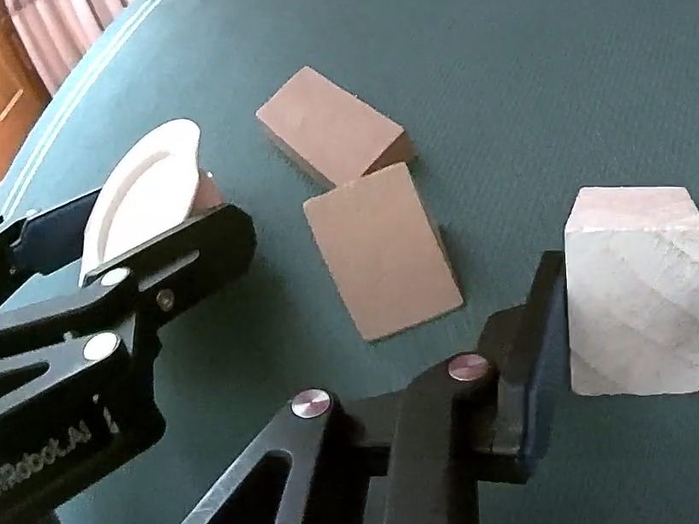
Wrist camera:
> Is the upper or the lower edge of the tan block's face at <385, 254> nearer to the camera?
The upper edge.
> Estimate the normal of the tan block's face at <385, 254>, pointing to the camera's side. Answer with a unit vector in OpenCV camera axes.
[-0.15, 0.25, -0.96]
